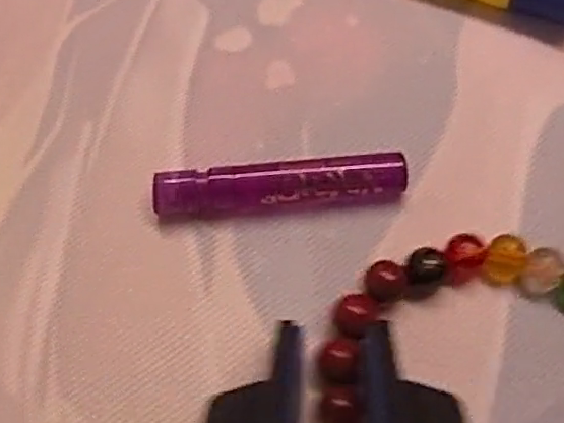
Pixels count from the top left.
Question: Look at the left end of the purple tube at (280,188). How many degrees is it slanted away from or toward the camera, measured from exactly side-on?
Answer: 1 degree toward the camera.

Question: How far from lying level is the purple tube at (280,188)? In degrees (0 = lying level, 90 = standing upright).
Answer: 0 degrees.

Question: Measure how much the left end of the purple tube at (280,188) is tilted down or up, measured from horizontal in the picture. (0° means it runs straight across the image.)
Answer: 6 degrees down.

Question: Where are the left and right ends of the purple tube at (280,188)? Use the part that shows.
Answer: (152,200) and (408,175)

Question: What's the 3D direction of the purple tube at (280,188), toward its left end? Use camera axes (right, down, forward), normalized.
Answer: [-0.99, 0.10, -0.01]

